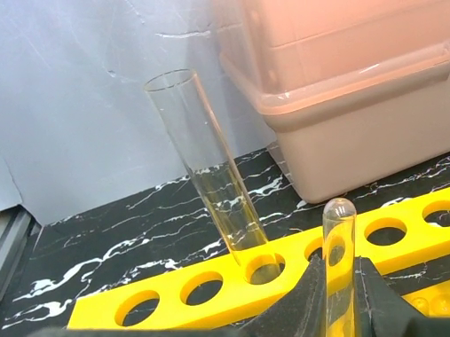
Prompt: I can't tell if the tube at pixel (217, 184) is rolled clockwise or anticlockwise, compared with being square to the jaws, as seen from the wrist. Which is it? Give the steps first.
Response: Ends: upper (167, 72); lower (264, 284)
Axis, lower to upper (right, down, forward): (-0.32, -0.80, -0.50)
Fingers: (0.19, -0.68, 0.70)
Result: anticlockwise

